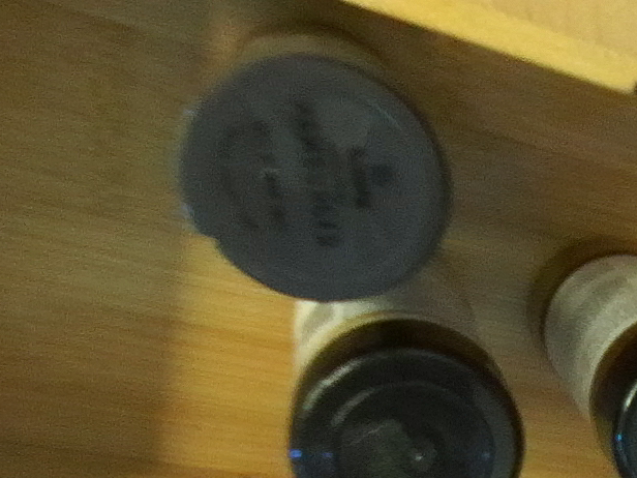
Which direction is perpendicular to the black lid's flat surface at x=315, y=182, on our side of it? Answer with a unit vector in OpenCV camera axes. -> (-0.06, 0.15, -0.99)
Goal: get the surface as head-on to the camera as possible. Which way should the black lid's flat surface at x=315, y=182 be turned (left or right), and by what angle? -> Turn it 3 degrees right.
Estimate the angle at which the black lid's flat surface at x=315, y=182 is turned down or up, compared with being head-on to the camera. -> 6 degrees down.
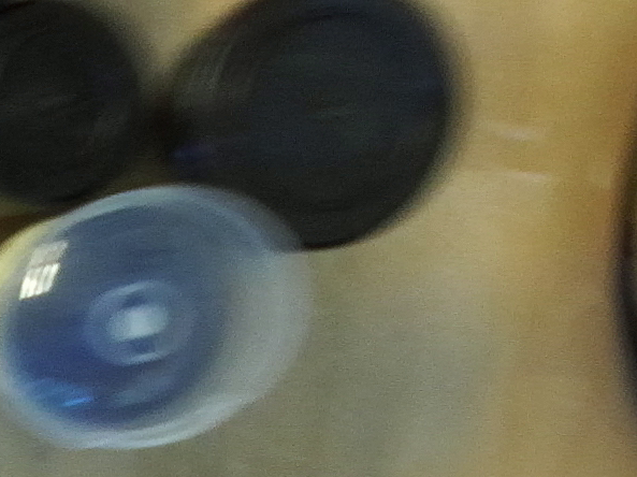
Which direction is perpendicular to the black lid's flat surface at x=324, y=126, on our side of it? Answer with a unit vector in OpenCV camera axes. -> (0.42, -0.03, -0.91)
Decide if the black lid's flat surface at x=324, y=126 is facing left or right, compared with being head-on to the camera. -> Right.
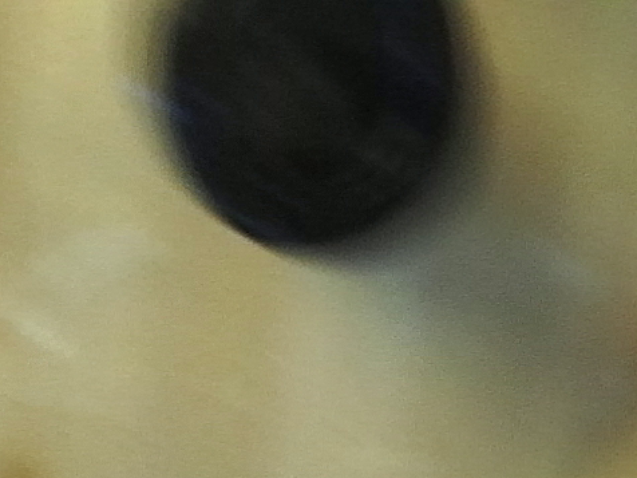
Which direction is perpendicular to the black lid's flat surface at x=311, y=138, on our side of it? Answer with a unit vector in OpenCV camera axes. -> (-0.01, 0.07, -1.00)
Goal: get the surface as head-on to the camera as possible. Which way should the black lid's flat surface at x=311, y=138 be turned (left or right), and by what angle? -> Turn it 1 degree right.
